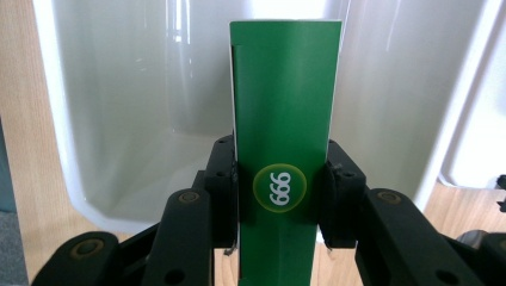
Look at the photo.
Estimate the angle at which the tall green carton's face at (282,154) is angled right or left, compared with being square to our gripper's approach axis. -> 1 degree right
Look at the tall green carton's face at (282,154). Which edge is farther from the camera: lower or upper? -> lower
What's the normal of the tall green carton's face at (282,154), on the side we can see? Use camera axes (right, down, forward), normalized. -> x=0.02, y=0.29, z=-0.96
